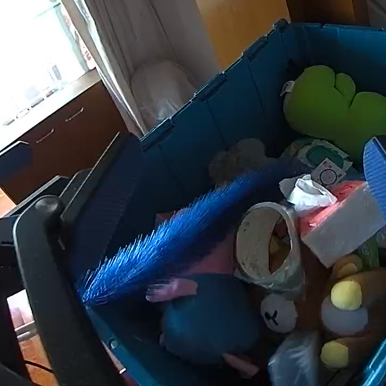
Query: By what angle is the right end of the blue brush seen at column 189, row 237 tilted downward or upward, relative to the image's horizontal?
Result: 36° upward
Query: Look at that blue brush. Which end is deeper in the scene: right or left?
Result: the right end
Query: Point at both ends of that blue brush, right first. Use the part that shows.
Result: column 287, row 157 and column 86, row 306
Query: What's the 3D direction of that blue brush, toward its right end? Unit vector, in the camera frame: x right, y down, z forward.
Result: x=0.76, y=-0.56, z=0.34
